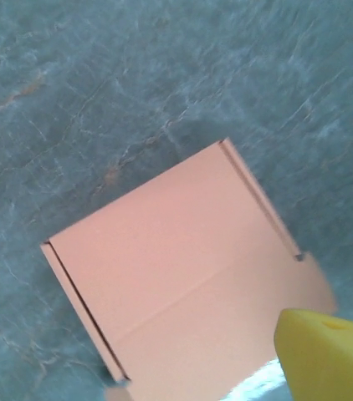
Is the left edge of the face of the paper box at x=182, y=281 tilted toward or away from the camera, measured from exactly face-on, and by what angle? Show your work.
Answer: Normal (right, down, forward): x=0.27, y=-0.21, z=-0.94
Result: 17° toward
